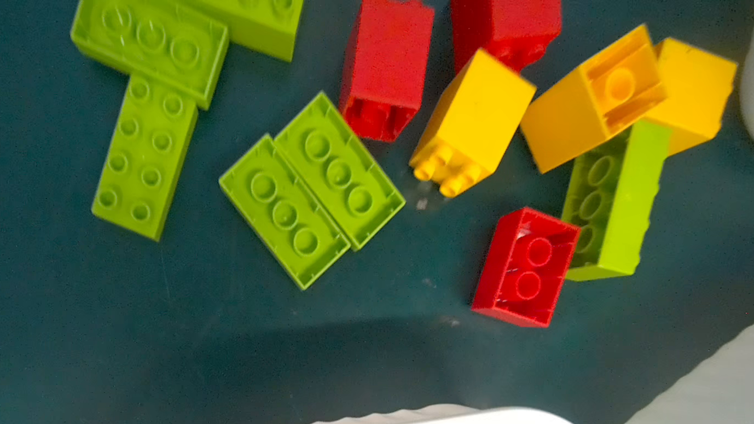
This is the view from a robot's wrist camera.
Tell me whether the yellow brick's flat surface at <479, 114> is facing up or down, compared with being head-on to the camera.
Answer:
Up.
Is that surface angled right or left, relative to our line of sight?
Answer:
Right.
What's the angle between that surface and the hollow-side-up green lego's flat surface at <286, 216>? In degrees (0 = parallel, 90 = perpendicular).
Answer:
1°.
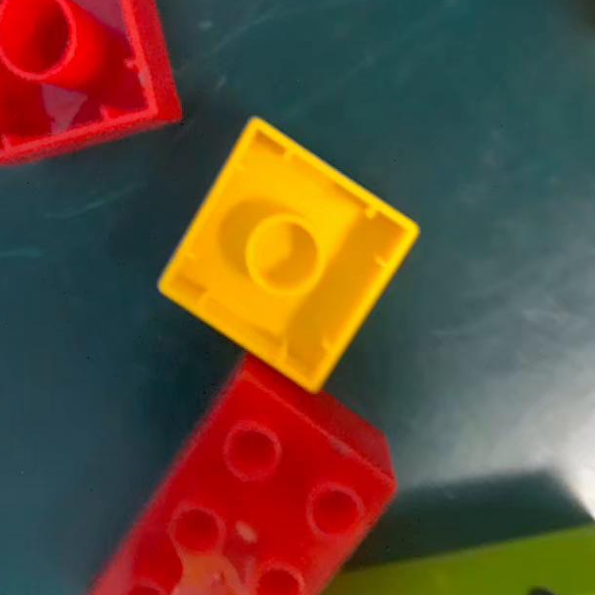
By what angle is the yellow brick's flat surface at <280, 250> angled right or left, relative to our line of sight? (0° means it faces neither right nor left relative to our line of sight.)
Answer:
4° left.
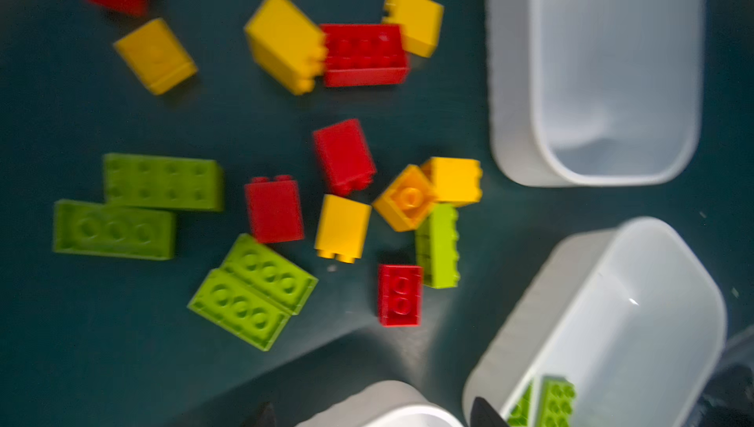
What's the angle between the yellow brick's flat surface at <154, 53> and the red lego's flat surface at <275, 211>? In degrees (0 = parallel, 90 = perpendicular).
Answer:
4°.
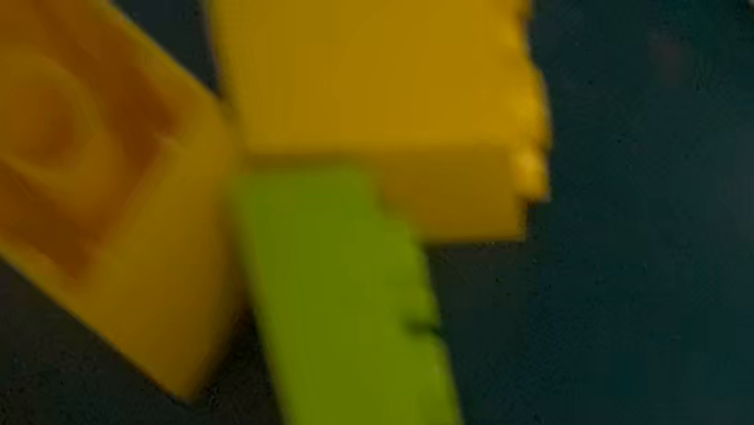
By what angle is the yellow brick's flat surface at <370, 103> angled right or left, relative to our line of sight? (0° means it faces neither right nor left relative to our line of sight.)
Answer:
5° left.
